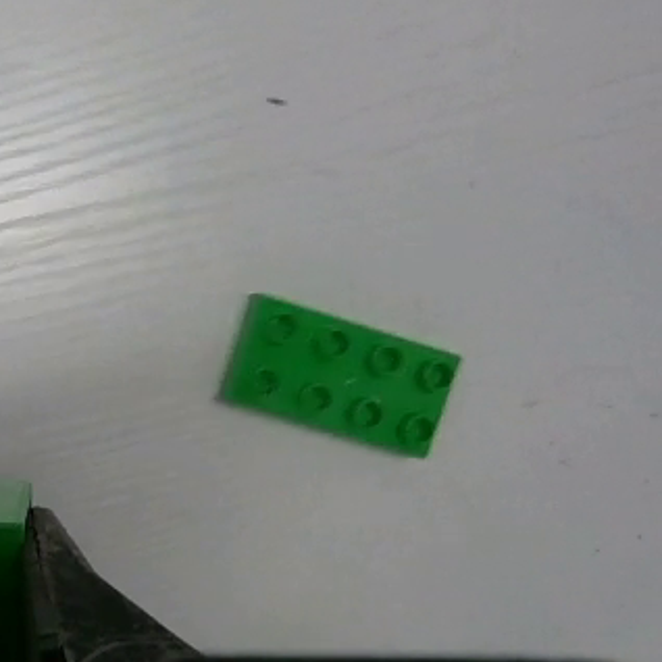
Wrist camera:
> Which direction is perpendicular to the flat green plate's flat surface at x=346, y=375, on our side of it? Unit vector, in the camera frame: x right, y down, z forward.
(0.42, 0.07, -0.90)
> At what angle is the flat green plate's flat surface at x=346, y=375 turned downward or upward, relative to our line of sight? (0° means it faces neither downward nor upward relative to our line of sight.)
down by 8°
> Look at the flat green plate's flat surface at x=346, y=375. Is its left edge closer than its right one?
yes
